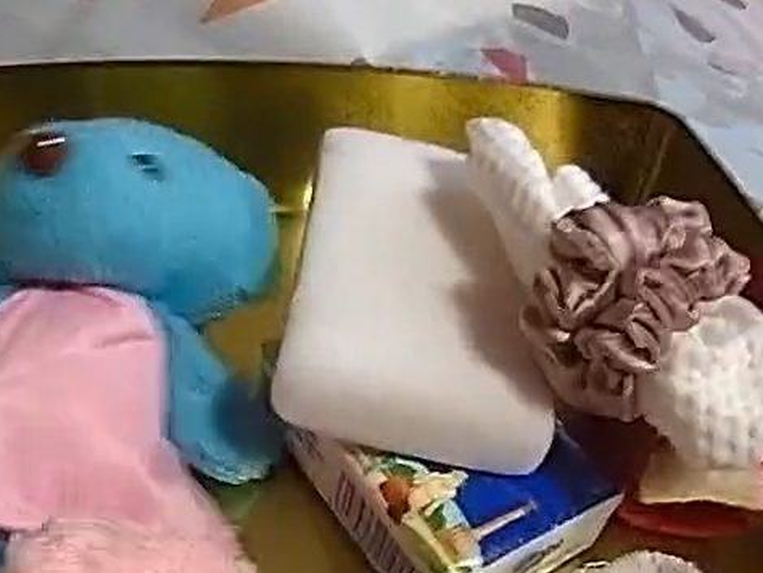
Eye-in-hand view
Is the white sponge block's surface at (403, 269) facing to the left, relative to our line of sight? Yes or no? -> no
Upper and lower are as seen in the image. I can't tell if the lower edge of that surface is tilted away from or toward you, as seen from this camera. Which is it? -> toward me
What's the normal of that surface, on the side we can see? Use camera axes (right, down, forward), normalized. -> x=0.18, y=-0.72, z=-0.67
